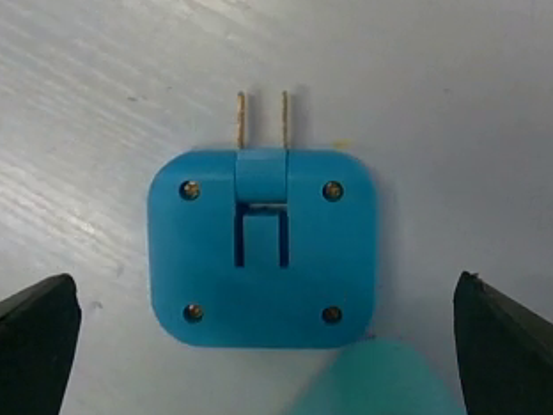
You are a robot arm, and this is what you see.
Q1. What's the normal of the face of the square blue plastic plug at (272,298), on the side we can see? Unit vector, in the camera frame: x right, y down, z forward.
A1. x=-0.07, y=0.18, z=-0.98

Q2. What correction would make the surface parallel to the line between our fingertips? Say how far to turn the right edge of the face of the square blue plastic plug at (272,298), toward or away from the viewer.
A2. Turn it away from the viewer by 2°.

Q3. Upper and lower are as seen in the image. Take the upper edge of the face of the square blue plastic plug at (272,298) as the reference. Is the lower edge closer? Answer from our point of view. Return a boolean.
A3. False

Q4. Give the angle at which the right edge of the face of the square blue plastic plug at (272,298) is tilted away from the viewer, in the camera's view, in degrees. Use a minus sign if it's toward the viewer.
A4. -4

